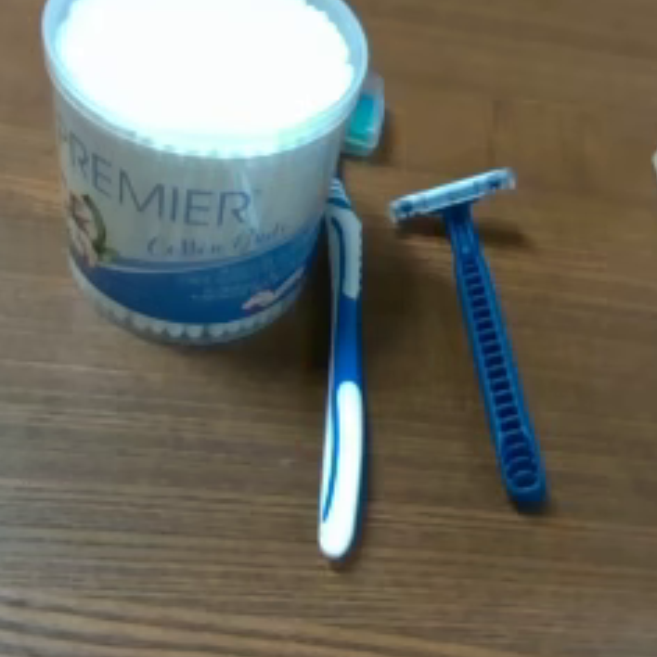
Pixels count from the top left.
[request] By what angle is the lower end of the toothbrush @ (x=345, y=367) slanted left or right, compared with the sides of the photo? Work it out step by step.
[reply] Ends: lower (x=344, y=561); upper (x=346, y=179)
Result: 0°
